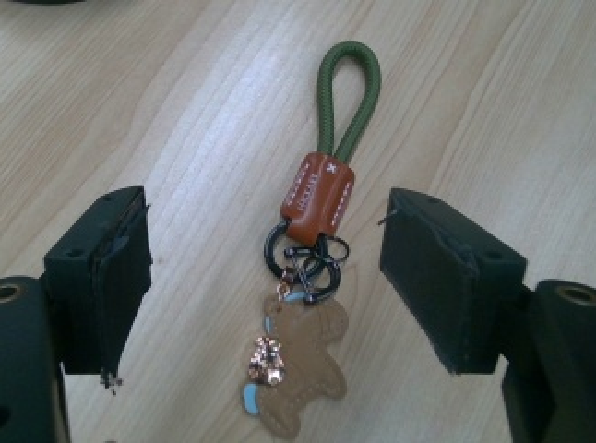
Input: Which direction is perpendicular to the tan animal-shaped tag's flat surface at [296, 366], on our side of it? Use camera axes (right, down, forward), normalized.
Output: [0.18, -0.24, -0.95]
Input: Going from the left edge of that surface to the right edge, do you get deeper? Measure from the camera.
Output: Yes
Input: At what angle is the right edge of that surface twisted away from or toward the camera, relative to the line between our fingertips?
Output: 3 degrees away from the camera
